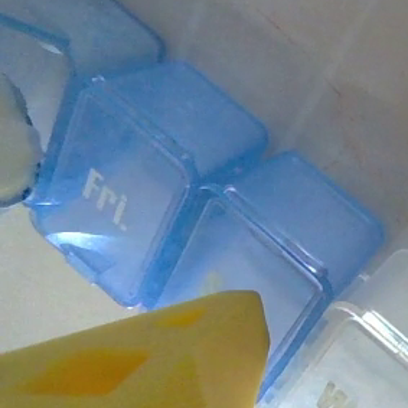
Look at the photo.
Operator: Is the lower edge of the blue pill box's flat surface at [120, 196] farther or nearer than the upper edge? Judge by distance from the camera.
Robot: farther
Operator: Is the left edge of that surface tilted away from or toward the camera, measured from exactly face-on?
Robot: away
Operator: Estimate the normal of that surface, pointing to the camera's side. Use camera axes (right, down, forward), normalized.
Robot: [-0.65, 0.35, -0.68]
